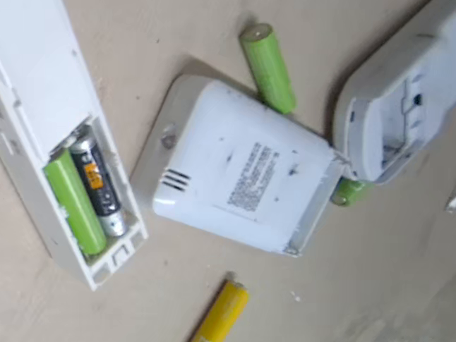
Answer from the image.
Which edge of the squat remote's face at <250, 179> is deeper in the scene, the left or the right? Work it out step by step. Normal (right, down, forward): (0.81, 0.30, -0.50)
Result: Right
